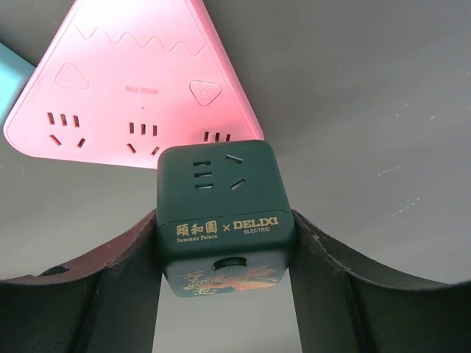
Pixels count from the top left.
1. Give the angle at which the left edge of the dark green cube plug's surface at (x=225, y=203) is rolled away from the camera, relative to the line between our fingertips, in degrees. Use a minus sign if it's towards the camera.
-1
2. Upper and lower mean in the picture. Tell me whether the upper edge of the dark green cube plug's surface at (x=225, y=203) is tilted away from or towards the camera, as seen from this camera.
away
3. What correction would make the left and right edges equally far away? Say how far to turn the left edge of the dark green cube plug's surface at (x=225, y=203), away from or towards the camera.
turn it 1° away from the camera
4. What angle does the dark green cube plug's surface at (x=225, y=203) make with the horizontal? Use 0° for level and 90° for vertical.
66°
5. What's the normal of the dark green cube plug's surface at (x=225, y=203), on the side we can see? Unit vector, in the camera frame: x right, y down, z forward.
x=0.04, y=-0.57, z=-0.82
